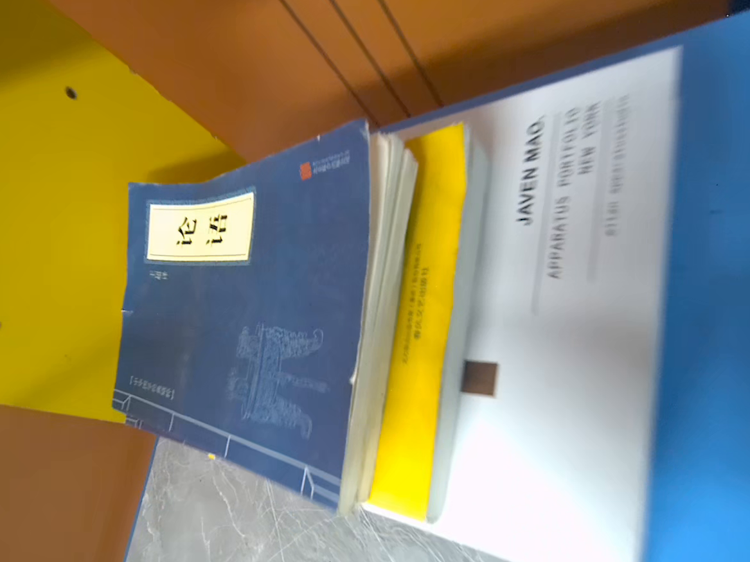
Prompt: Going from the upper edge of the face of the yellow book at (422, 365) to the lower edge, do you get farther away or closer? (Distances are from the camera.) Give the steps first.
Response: Normal (right, down, forward): x=-0.57, y=-0.28, z=-0.77
Result: closer

